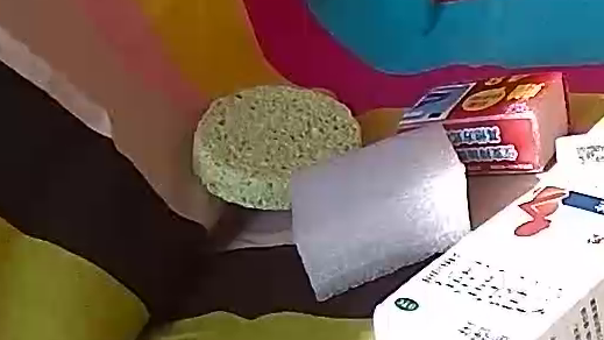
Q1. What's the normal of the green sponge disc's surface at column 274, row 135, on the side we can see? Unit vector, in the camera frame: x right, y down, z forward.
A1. [0.12, -0.80, -0.59]

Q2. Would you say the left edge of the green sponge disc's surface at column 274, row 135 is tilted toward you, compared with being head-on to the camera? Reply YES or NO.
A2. YES

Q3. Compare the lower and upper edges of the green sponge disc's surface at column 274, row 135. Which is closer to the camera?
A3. lower

